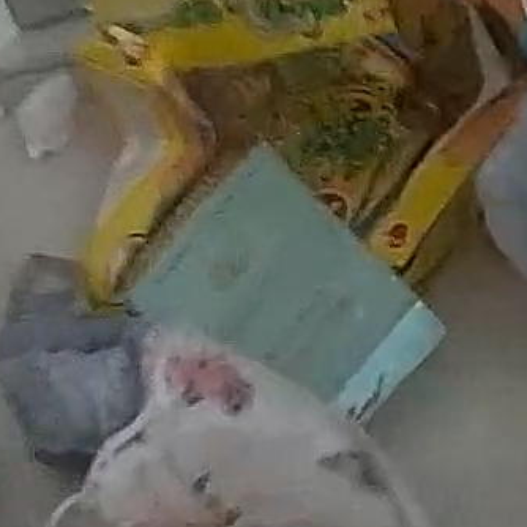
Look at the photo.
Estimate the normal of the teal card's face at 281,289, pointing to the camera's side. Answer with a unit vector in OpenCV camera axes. x=-0.60, y=-0.57, z=-0.56
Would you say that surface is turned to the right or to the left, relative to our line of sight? To the left
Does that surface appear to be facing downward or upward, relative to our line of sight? Upward
